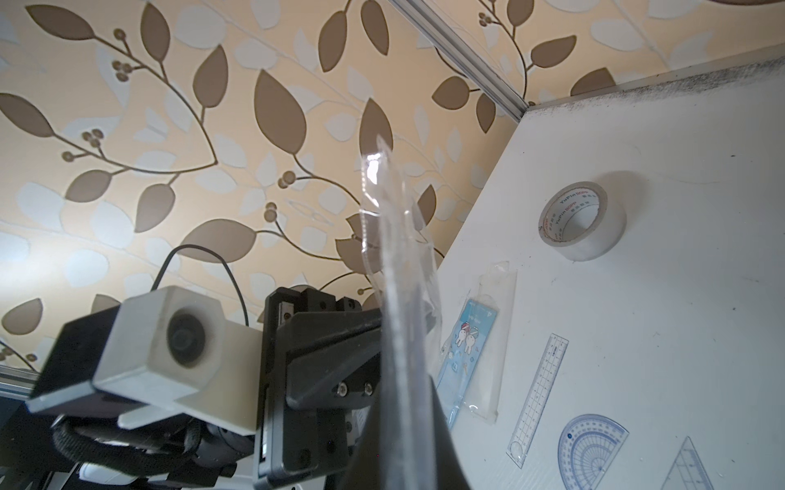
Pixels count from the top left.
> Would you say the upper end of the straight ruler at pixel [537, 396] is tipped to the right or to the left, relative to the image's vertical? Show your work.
Ends: upper [559, 336]; lower [513, 463]
Result: To the right.
